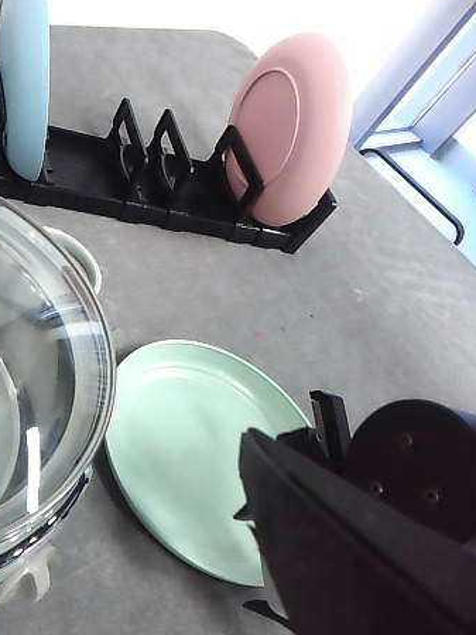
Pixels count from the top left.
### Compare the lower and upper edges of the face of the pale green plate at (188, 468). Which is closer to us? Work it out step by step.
Normal (right, down, forward): x=0.52, y=-0.61, z=-0.59
Result: lower

